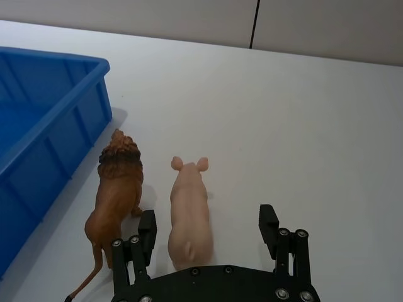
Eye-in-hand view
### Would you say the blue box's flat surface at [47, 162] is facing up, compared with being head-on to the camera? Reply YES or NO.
NO

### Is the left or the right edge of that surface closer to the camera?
left

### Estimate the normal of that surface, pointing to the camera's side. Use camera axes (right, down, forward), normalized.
[0.98, 0.21, -0.02]

